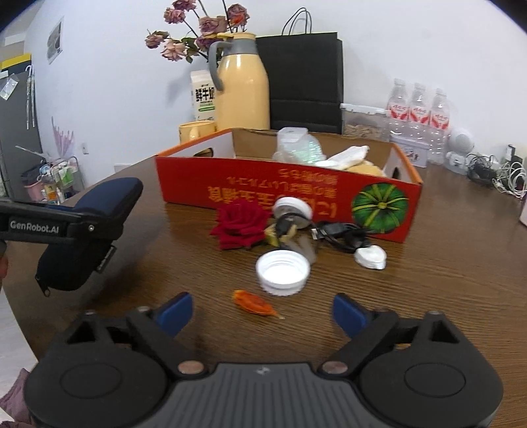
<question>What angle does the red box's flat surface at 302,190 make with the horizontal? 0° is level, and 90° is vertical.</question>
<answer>87°</answer>
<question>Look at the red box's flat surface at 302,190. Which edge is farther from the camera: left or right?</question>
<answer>left</answer>
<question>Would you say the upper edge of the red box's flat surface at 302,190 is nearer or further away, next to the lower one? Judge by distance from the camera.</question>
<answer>nearer</answer>
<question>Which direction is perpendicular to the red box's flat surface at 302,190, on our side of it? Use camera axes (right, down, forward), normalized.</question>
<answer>[-0.36, 0.49, -0.79]</answer>
